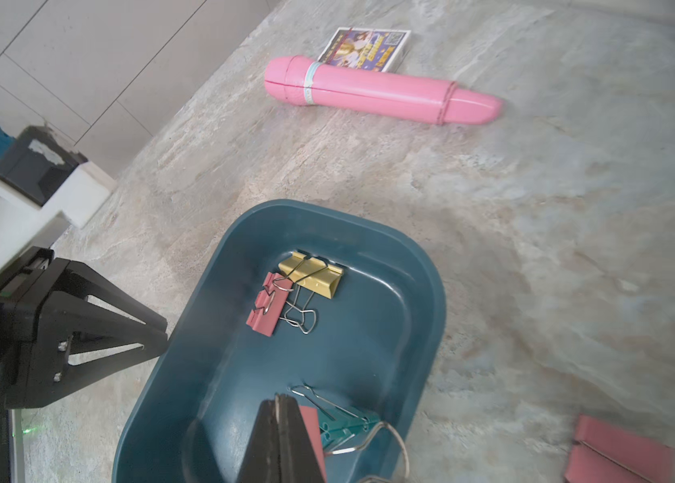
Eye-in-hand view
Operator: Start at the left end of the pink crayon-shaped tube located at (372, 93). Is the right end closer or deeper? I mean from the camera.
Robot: closer
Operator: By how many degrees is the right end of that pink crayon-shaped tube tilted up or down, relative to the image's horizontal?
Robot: down by 10 deg
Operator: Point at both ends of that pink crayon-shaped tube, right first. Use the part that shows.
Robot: (498, 114) and (264, 75)
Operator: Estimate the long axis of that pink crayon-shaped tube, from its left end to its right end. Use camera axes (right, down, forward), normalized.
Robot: [0.87, 0.39, -0.30]
